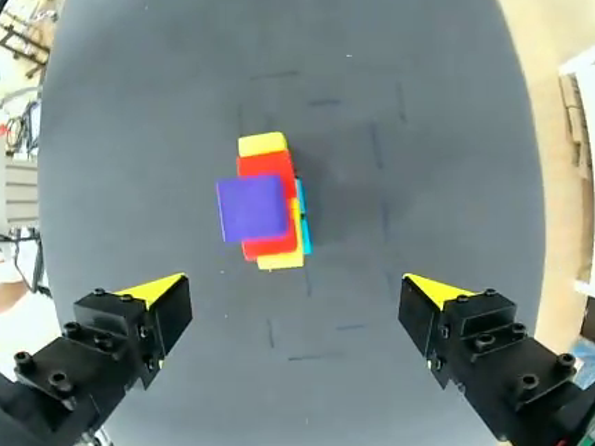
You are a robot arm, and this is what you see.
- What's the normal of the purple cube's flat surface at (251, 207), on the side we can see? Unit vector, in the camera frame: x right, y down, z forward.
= [-0.05, 0.09, -0.99]
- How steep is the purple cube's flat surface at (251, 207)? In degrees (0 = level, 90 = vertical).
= 2°
